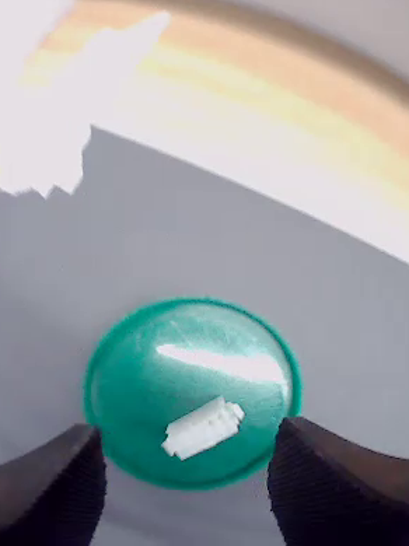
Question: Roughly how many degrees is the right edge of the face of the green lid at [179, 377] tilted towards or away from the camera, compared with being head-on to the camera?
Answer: towards the camera by 6 deg

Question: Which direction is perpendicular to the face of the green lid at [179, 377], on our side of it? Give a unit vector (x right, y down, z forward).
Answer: (-0.05, -0.12, -0.99)

